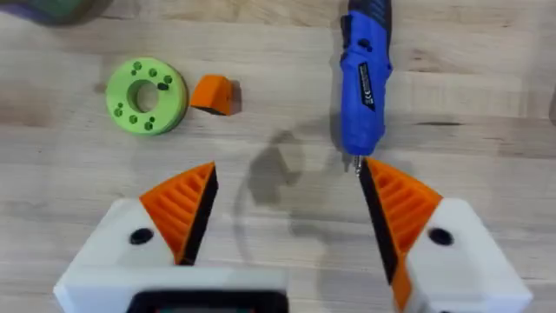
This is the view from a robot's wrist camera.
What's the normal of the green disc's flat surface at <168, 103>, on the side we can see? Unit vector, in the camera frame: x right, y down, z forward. x=-0.06, y=0.03, z=-1.00
